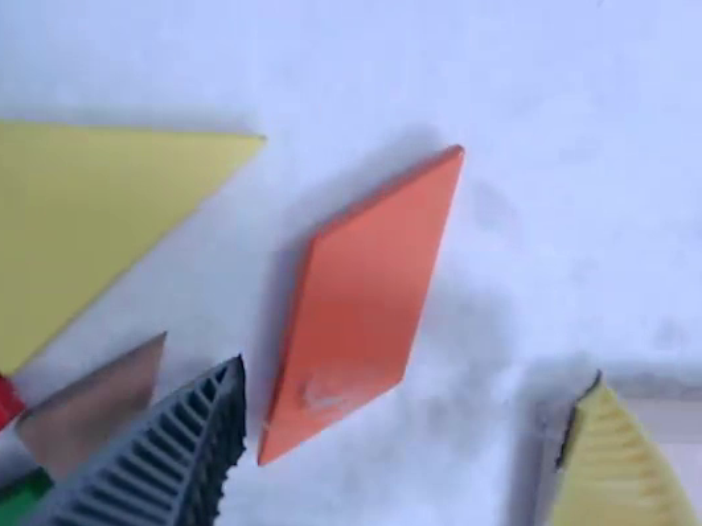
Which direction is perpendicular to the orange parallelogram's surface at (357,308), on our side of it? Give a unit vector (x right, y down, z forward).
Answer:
x=0.40, y=0.27, z=-0.88
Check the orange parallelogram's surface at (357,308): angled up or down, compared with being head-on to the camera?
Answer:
Down
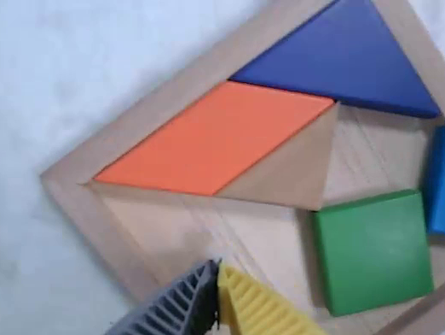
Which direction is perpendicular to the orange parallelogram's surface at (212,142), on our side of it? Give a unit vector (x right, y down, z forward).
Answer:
x=0.04, y=0.00, z=-1.00
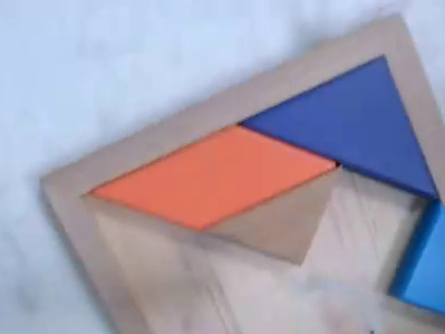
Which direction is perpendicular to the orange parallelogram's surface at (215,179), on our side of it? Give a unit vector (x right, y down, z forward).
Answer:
x=0.05, y=-0.03, z=-1.00
